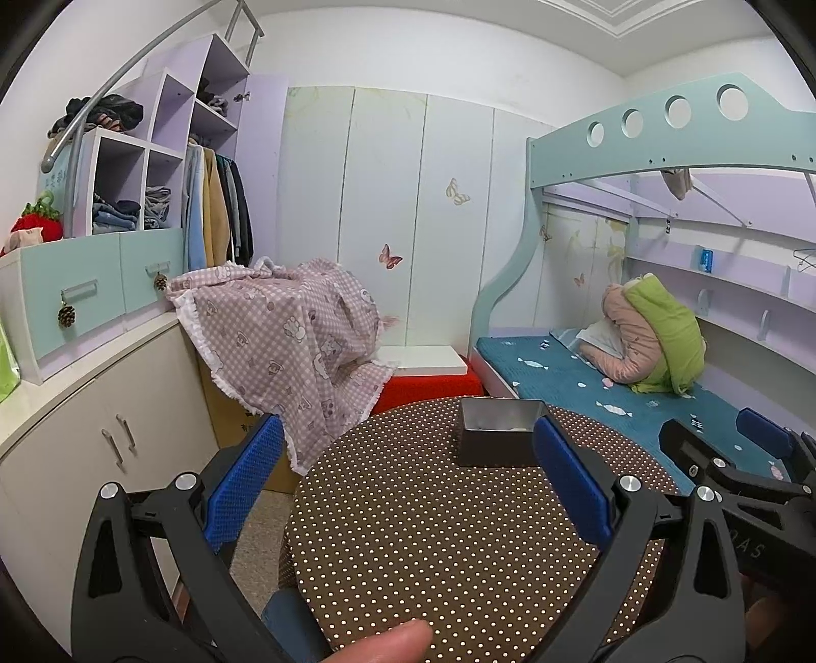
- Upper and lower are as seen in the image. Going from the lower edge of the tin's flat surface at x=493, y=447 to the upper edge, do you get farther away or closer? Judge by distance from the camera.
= closer
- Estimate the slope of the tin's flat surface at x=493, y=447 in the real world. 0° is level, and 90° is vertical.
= 90°
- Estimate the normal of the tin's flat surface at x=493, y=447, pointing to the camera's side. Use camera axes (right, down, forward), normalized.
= [-0.10, 0.28, -0.95]
